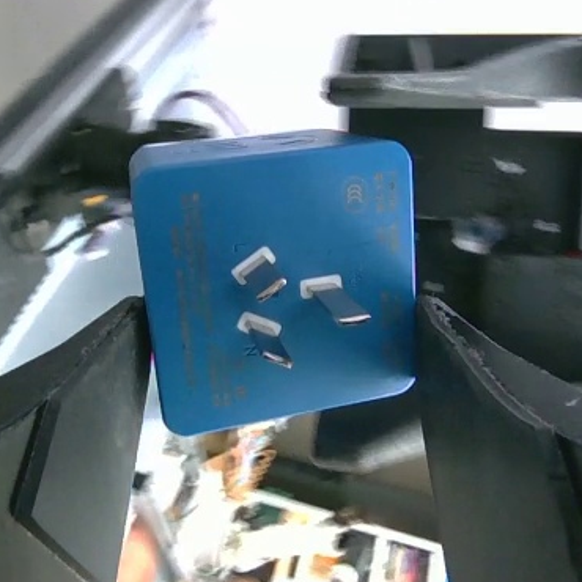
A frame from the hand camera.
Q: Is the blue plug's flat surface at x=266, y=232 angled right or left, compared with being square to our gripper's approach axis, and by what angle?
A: 15 degrees right
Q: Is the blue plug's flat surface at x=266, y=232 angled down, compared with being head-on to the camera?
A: yes
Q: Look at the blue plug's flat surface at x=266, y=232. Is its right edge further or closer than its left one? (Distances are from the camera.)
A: further
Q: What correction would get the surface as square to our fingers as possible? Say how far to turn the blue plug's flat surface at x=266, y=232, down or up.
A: turn it 38 degrees down
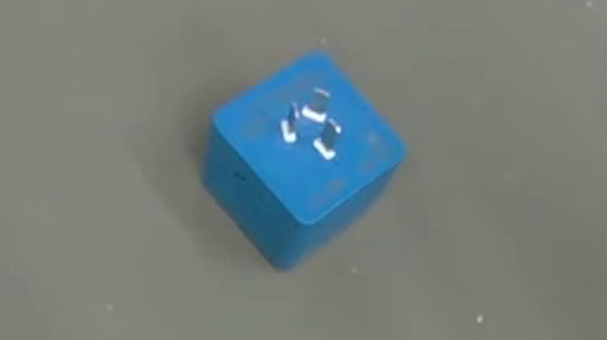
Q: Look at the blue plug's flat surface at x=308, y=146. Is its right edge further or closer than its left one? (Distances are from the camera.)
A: further
